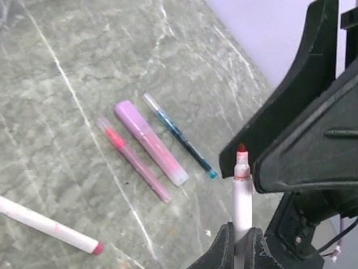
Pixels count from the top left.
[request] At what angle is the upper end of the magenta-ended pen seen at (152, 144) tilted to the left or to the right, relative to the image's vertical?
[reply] 39 degrees left
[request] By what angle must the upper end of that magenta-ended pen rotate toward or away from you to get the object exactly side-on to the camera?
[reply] turn it 7 degrees toward me
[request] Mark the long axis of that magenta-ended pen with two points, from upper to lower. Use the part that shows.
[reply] (118, 102) and (183, 183)
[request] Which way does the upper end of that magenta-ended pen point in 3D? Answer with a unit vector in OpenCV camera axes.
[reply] (-0.61, -0.79, 0.09)
